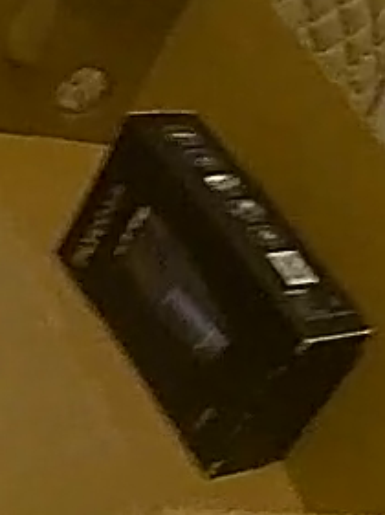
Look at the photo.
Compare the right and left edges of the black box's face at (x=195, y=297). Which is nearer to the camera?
the right edge
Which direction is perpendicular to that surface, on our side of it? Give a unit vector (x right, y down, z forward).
(-0.67, 0.07, -0.74)
